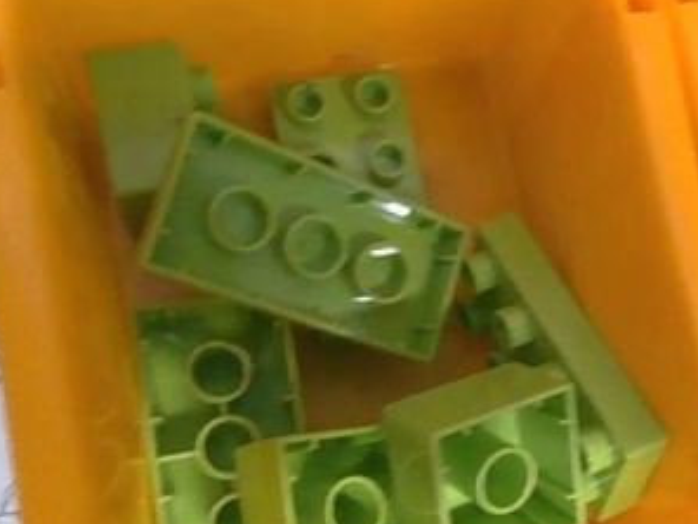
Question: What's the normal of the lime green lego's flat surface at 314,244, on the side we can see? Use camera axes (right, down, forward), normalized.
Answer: x=0.31, y=-0.04, z=-0.95

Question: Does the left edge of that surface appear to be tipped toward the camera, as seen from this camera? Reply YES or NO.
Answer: YES

